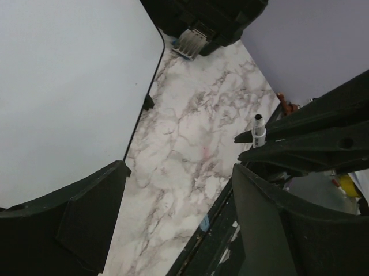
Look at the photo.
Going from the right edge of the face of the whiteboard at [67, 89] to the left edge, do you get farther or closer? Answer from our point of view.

closer

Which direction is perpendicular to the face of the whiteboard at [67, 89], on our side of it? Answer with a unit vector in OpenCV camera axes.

[0.89, 0.00, -0.45]

